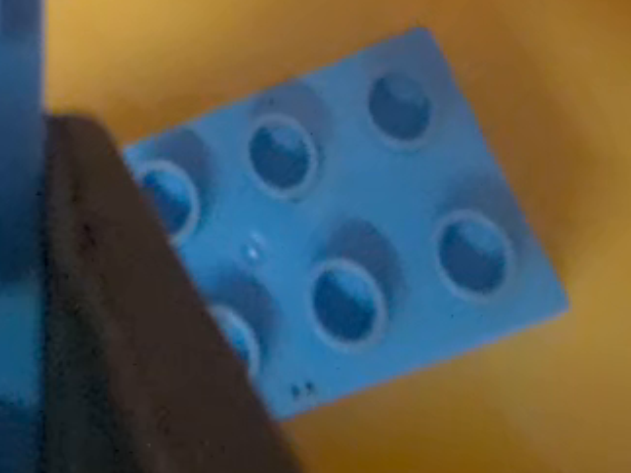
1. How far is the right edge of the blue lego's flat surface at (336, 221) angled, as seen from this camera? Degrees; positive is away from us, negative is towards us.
-2
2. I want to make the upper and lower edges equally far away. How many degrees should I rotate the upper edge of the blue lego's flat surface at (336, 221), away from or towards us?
turn it away from us by 4 degrees
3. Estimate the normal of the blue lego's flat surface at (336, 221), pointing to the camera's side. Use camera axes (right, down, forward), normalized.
[-0.05, 0.09, -1.00]
